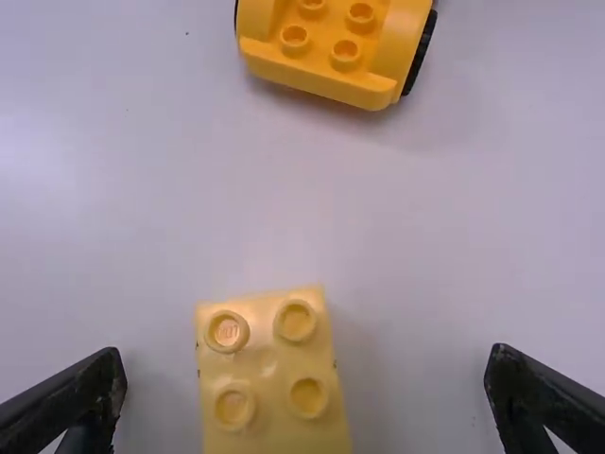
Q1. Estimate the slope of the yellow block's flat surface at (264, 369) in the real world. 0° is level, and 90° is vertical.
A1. 5 degrees

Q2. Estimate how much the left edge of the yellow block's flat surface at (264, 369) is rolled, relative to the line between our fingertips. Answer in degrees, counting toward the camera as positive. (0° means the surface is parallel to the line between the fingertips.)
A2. 5

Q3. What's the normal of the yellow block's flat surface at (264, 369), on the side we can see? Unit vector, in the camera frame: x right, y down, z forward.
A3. x=0.07, y=-0.28, z=-0.96

